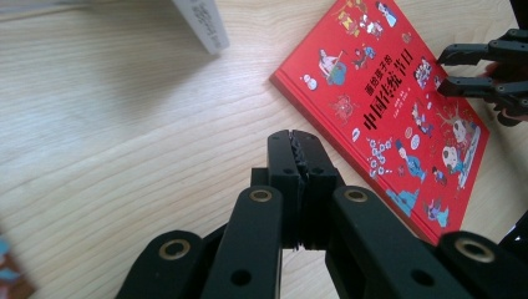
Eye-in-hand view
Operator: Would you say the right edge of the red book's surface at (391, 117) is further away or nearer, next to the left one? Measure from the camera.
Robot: further away
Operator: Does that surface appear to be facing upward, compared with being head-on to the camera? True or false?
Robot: true
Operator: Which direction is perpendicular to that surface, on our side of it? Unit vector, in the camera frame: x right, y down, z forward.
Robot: [0.44, -0.14, -0.89]
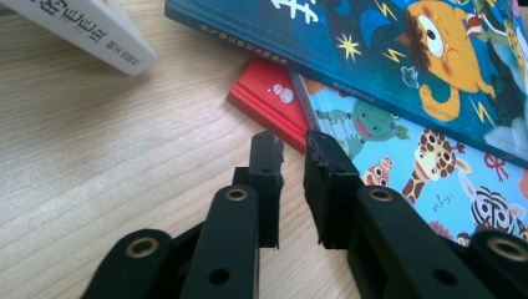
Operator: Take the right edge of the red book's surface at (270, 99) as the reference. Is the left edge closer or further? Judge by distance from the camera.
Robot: closer
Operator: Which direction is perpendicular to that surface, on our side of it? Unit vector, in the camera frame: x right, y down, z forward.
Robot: [0.33, -0.26, -0.91]
